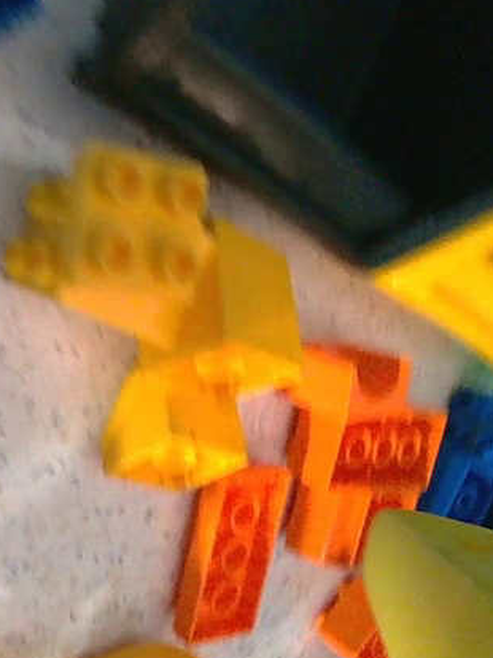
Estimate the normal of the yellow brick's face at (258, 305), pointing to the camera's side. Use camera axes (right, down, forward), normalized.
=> (0.75, -0.34, -0.57)
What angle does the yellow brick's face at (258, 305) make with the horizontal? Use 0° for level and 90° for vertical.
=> 34 degrees
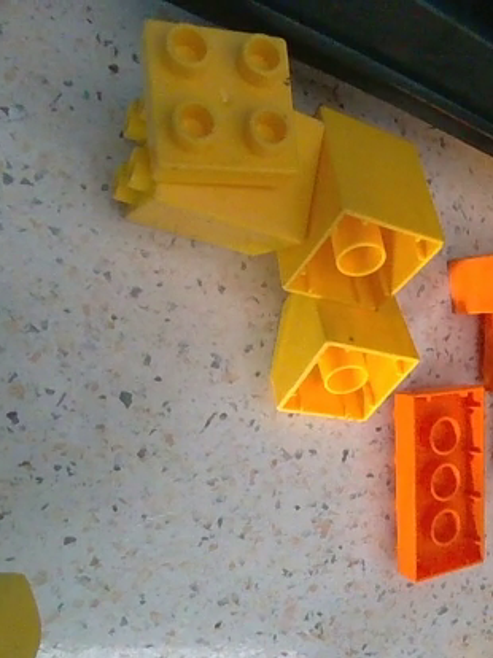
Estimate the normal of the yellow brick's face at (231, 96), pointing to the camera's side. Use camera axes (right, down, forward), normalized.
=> (0.26, -0.12, -0.96)
